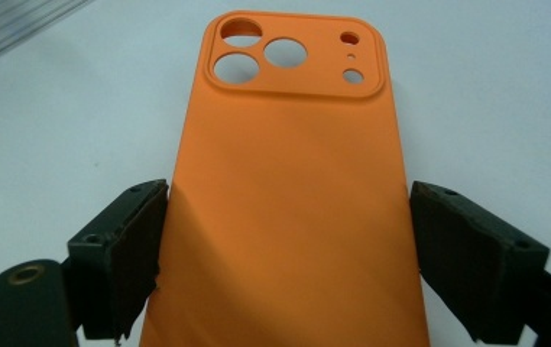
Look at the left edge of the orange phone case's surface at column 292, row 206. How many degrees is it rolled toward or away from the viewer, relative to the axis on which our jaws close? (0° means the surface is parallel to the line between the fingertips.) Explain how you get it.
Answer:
Normal (right, down, forward): (0.04, -0.41, -0.91)
Line between the fingertips: (1.00, 0.01, 0.07)
Result: Away from the viewer by 2°.
